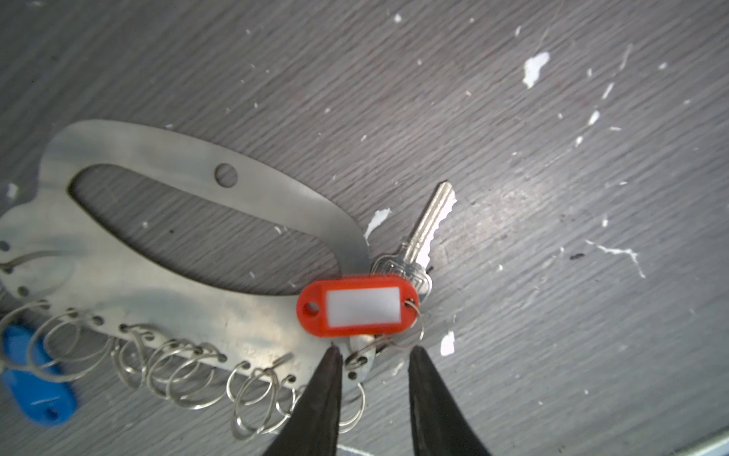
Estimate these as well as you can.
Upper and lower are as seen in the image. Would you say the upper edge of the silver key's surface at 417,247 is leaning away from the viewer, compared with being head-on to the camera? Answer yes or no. No.
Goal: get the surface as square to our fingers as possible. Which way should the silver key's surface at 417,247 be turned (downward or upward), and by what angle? Turn it down by 13°.
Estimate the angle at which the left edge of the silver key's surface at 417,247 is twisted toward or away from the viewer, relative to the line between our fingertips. 0°.
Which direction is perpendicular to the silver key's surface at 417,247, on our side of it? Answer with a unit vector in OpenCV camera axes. (-0.02, 0.27, -0.96)
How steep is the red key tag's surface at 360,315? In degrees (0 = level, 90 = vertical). 9°.
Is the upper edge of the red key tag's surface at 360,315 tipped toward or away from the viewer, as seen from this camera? Toward.
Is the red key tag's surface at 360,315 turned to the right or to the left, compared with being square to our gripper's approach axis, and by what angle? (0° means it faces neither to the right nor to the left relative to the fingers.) Right by 1°.
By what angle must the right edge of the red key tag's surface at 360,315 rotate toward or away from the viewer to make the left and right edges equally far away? Turn it away from the viewer by 1°.
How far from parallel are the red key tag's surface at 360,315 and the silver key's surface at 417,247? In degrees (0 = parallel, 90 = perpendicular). 9°.
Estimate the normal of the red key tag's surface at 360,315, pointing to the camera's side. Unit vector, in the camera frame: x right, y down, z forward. (-0.01, 0.11, -0.99)
